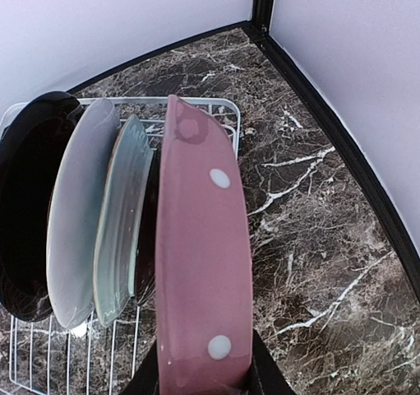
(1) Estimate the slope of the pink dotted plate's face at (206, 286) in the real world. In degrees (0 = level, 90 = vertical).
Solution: 27°
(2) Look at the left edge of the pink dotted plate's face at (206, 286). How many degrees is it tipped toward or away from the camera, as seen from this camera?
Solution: 24° toward
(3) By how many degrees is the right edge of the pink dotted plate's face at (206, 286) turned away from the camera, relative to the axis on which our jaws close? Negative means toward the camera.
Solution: 25
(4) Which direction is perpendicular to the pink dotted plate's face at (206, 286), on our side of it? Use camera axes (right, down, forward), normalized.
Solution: x=0.42, y=-0.37, z=-0.83
